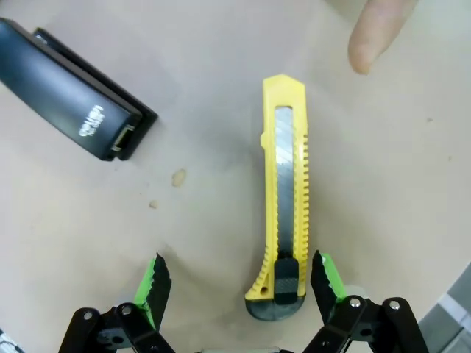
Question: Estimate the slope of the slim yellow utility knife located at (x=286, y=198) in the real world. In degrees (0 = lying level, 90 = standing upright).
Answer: 2 degrees.

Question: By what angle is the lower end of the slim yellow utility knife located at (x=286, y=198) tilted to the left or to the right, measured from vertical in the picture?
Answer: 0 degrees.

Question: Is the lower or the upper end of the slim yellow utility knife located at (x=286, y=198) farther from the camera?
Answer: Lower.

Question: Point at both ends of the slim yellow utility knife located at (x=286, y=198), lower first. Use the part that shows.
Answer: (x=281, y=321) and (x=283, y=75)

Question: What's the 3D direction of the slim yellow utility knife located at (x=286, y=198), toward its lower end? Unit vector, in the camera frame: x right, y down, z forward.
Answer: [0.02, 0.99, 0.11]

